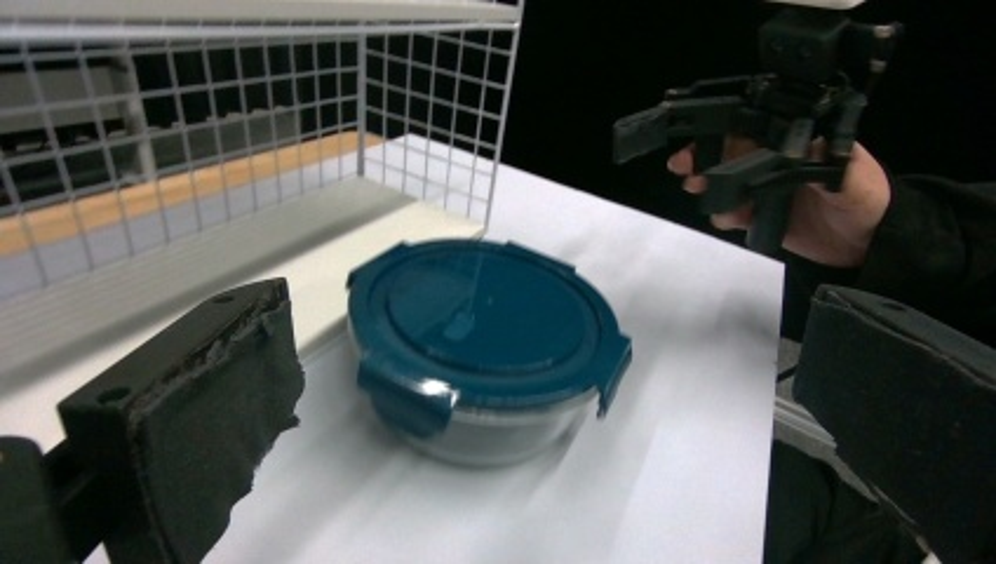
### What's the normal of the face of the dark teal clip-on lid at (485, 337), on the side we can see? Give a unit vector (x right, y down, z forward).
[0.17, -0.83, -0.53]

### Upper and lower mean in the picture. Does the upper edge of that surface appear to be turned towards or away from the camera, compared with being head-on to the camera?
Away

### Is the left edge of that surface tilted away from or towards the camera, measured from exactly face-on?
Towards

